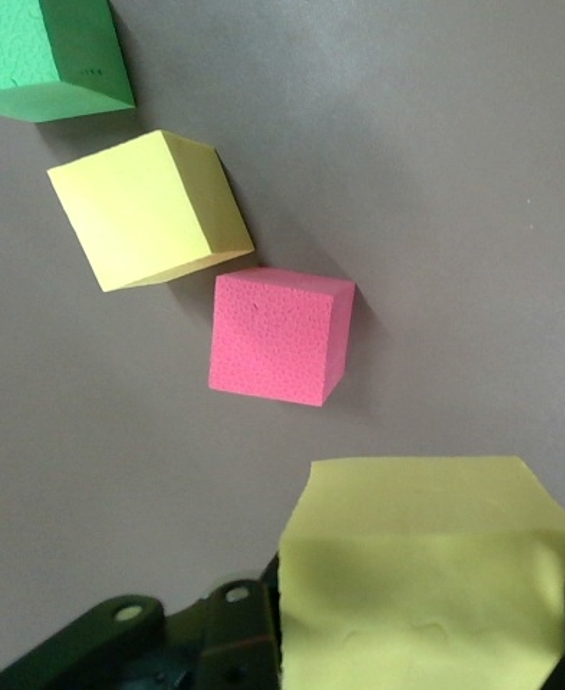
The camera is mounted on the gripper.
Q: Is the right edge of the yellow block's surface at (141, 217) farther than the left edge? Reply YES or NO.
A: NO
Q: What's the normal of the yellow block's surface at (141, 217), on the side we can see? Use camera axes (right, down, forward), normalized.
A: (-0.29, 0.20, -0.94)
